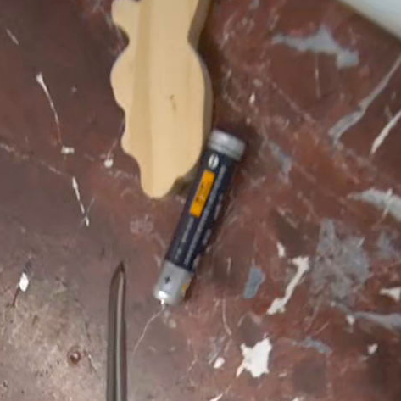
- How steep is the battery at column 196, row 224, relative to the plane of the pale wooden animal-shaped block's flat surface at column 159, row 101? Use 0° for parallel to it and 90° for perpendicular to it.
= 1 degree
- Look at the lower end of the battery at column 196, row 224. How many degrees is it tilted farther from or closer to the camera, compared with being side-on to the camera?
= farther from the camera by 2 degrees
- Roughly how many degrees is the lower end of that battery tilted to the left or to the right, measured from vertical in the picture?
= to the left by 22 degrees
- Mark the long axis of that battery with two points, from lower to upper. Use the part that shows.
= column 164, row 304 and column 231, row 134
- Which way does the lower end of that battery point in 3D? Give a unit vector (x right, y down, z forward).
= [-0.40, 0.92, 0.01]
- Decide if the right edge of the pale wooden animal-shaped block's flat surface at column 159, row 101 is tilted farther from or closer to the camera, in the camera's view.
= closer to the camera
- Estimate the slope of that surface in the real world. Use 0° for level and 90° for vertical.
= 1 degree
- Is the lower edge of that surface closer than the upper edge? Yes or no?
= yes
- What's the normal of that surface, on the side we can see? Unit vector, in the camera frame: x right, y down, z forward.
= [-0.30, -0.11, -0.95]
